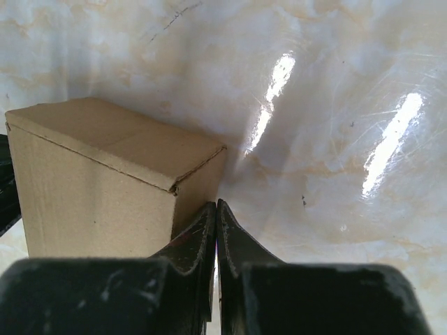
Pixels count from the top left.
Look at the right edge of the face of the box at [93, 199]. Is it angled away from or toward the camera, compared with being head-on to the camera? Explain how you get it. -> Normal (right, down, forward): (-0.36, 0.36, -0.86)
Result: Toward.
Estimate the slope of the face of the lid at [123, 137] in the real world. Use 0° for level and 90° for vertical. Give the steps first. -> Normal (right, down, forward): (0.21, -0.87, -0.45)
Up: (-0.34, 0.36, -0.87)
Result: 90 degrees.
